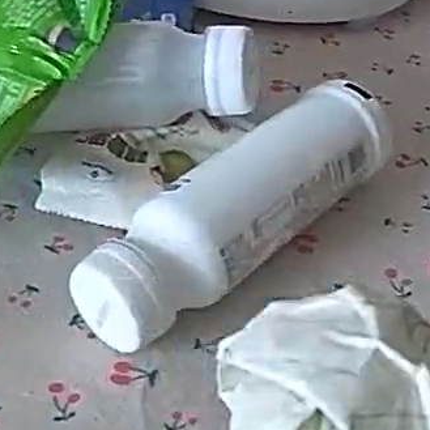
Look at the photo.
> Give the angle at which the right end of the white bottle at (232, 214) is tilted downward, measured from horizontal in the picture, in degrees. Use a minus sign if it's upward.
-38
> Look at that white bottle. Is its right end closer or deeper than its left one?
deeper
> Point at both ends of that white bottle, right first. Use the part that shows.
(379, 102) and (90, 329)
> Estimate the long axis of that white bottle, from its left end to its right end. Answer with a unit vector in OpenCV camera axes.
(0.66, -0.51, 0.55)
